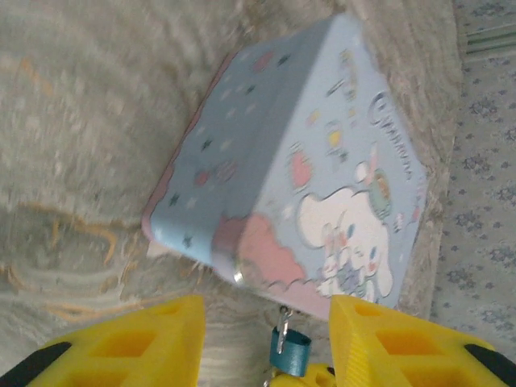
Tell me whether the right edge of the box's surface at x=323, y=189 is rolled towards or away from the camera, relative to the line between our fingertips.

Away.

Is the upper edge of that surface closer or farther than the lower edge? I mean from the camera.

Closer.

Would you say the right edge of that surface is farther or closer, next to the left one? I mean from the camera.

Farther.

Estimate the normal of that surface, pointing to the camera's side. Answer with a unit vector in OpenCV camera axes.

x=0.70, y=0.13, z=-0.70

